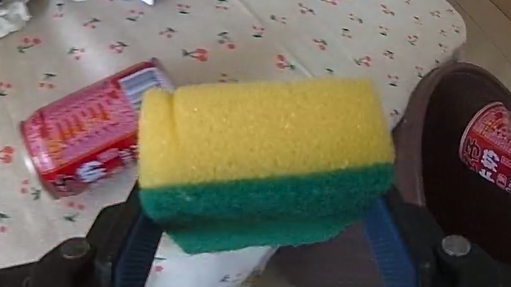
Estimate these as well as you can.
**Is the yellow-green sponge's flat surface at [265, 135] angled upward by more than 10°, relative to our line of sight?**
Yes.

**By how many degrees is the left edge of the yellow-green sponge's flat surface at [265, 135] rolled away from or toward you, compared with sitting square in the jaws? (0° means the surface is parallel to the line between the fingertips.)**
5° toward me.

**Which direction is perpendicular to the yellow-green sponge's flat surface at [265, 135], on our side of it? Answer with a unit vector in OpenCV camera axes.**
[0.09, -0.37, -0.92]

